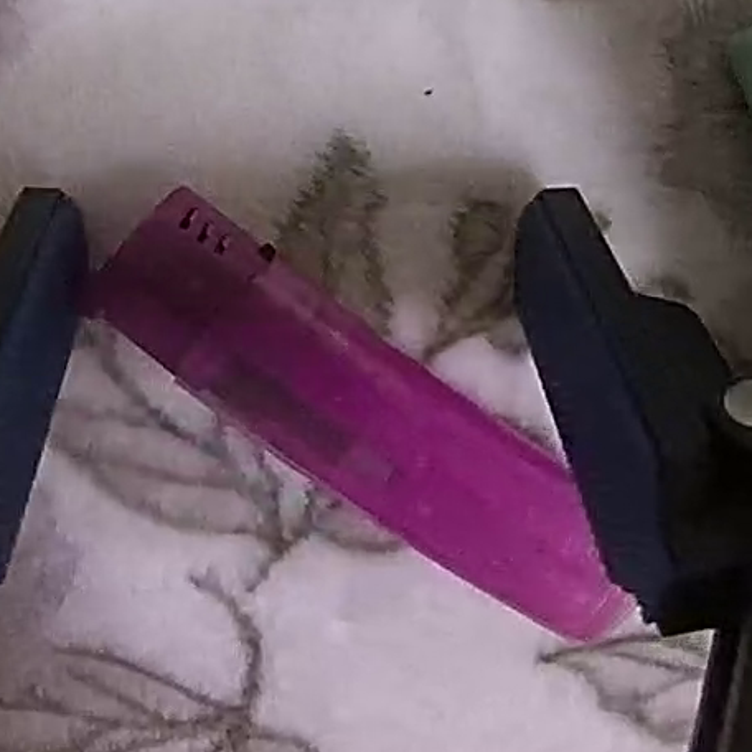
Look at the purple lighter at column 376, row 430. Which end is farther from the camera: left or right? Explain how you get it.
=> Ends: right column 635, row 604; left column 127, row 236
Axis, left to right (right, down, forward): (0.79, 0.61, 0.10)
Result: The right end.
